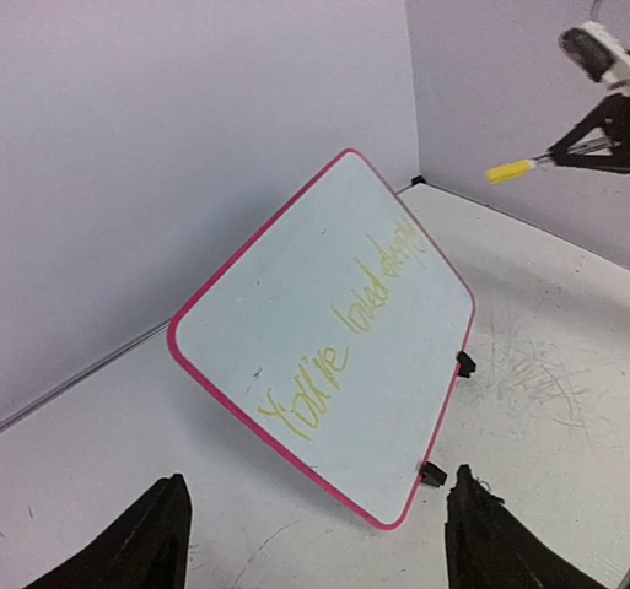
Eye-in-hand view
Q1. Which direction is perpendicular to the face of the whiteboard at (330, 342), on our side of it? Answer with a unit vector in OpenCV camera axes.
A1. [0.60, -0.31, -0.74]

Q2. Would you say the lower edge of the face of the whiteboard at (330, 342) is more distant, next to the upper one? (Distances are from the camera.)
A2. no

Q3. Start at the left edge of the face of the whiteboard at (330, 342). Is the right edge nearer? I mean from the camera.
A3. no

